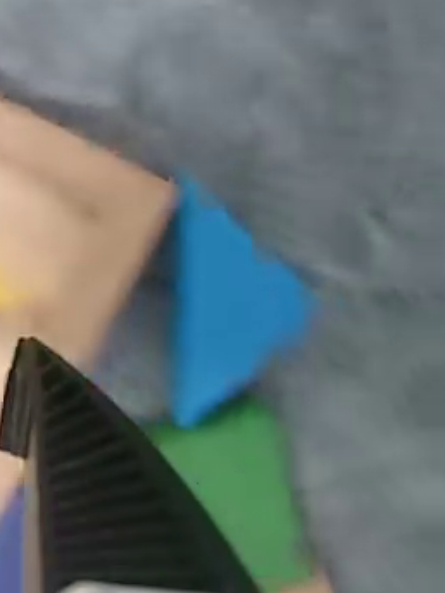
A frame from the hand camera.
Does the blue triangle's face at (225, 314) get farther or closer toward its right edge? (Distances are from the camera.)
Farther.

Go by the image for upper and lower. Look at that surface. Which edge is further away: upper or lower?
The lower edge.

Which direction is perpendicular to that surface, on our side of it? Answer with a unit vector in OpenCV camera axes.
x=0.29, y=0.26, z=-0.92

